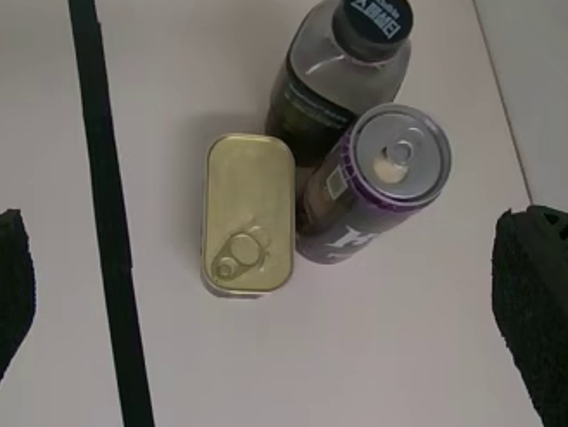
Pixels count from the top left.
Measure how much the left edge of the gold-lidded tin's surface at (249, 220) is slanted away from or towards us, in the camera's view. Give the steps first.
Normal (right, down, forward): [0.18, -0.22, -0.96]
Result: Towards by 7°.
